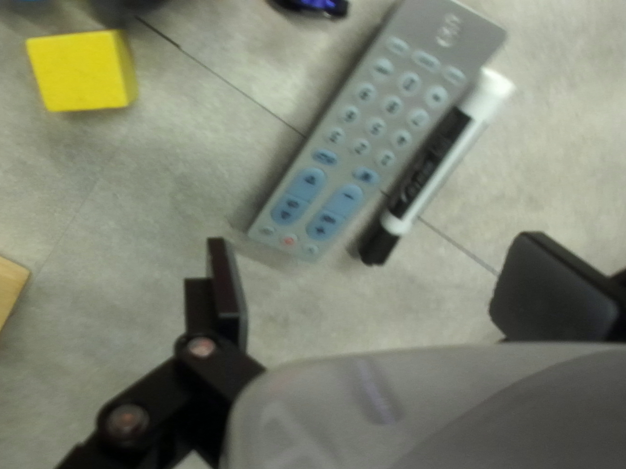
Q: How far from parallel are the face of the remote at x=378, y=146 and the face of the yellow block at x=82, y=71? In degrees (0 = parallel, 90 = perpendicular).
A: 4°
